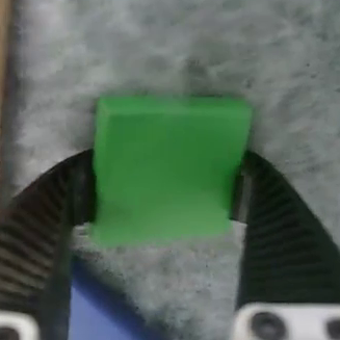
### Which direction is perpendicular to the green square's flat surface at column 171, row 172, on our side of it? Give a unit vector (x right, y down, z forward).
(0.20, 0.53, -0.83)

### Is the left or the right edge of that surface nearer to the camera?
left

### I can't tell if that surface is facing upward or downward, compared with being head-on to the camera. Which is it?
down

